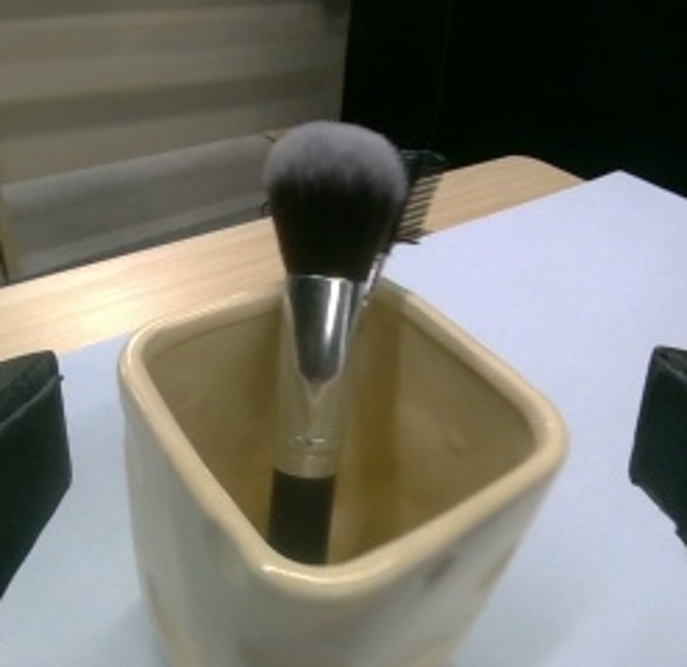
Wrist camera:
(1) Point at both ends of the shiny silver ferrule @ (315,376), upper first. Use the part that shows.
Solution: (322,277) and (308,477)
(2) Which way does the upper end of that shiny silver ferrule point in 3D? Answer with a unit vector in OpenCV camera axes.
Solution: [0.07, -0.99, -0.10]
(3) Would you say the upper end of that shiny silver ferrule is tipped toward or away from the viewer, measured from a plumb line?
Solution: away
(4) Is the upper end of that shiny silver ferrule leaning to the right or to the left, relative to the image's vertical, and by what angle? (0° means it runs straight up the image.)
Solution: 4 degrees right
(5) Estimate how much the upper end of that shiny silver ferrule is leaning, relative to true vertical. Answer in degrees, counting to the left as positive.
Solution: 6
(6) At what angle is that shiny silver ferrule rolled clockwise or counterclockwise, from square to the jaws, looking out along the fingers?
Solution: 4 degrees CW
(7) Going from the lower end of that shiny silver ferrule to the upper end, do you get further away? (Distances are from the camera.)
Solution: no
